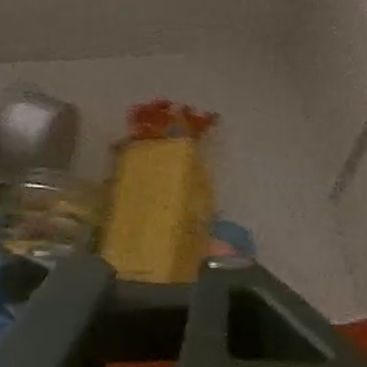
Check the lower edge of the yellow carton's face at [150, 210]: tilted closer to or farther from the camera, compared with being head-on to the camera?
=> Closer
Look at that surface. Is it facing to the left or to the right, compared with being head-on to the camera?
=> Left
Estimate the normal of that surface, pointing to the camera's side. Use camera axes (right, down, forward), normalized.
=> [-0.28, -0.61, -0.74]
